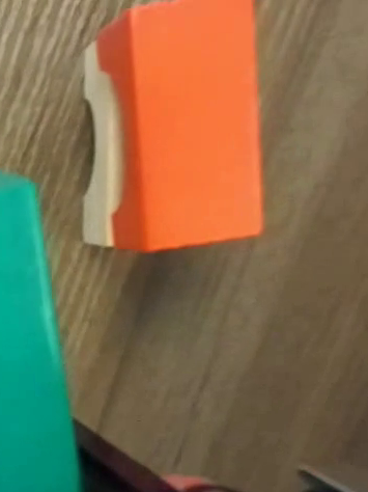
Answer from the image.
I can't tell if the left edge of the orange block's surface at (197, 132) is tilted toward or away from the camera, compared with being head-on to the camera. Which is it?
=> Toward.
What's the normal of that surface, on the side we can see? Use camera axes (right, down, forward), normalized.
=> [0.33, 0.08, -0.94]
